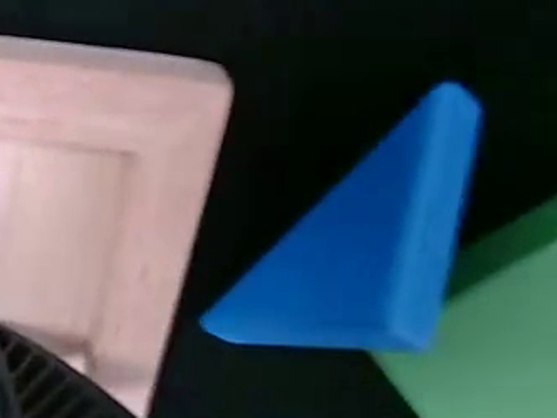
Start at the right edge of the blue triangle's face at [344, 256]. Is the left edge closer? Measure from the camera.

No

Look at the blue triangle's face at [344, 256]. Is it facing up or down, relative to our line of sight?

Up

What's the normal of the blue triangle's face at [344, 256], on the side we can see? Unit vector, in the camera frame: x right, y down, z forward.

(-0.72, -0.41, -0.55)

